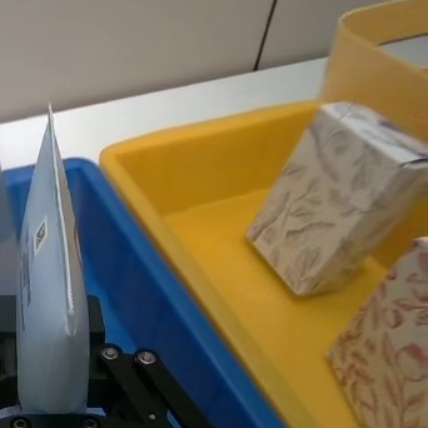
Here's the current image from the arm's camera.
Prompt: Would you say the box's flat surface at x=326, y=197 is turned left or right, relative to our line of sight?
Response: left

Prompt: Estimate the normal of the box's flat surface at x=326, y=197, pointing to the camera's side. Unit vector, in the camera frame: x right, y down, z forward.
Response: x=-0.79, y=0.09, z=-0.61

